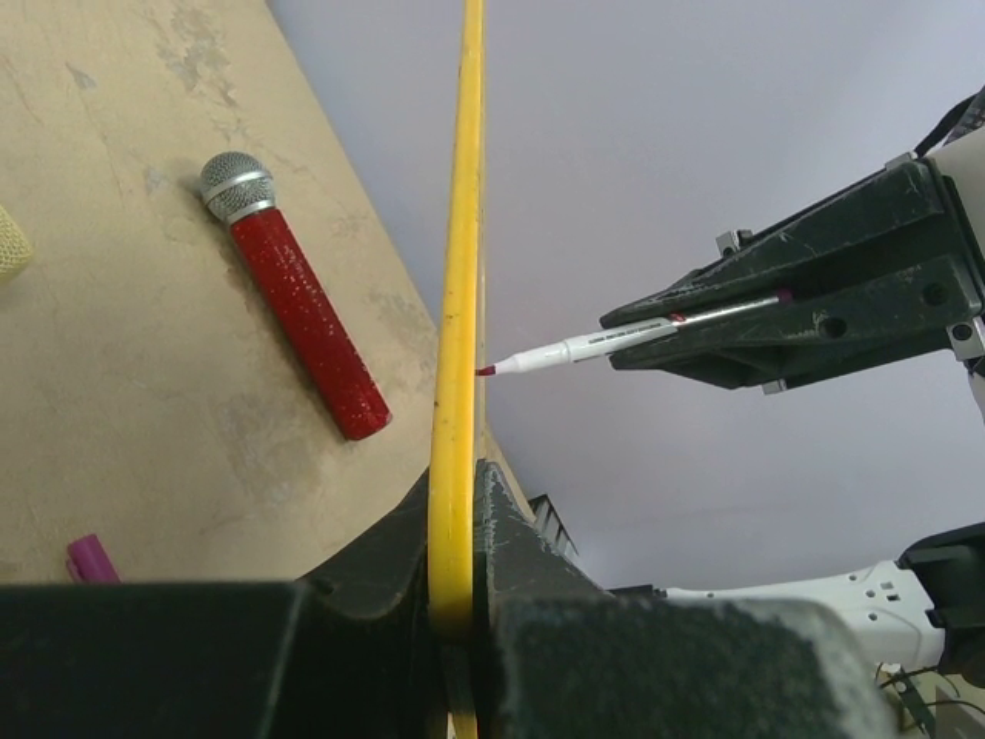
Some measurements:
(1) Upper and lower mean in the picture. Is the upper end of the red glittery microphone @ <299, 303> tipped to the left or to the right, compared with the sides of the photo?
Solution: To the left
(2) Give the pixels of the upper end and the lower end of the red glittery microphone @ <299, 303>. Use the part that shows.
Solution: <217, 155> and <372, 434>
